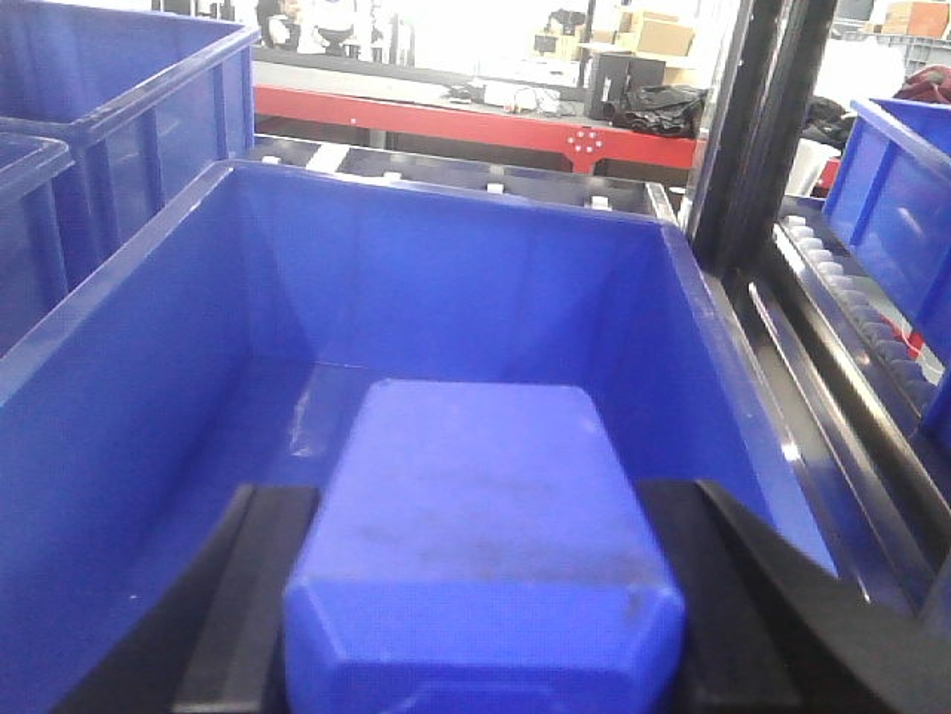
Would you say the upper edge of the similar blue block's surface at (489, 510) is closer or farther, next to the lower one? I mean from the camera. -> Farther.
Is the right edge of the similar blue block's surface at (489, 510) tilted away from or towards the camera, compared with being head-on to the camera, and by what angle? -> 6° away from the camera.
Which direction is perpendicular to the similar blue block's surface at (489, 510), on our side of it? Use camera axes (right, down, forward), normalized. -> [0.06, -0.91, -0.41]
